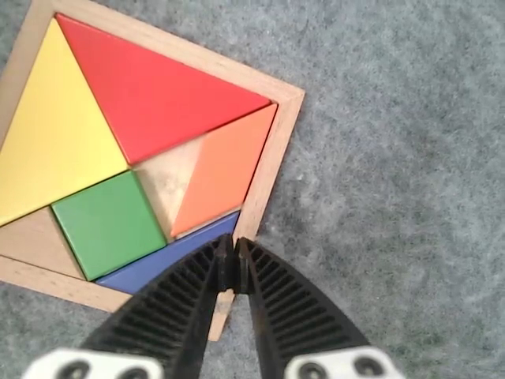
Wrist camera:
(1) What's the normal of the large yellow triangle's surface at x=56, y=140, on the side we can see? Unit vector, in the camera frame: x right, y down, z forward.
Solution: [0.13, 0.00, -0.99]
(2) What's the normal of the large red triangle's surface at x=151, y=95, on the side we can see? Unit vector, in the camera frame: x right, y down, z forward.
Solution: [0.15, -0.01, -0.99]
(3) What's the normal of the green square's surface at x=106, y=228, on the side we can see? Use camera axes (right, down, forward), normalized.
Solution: [0.13, 0.01, -0.99]
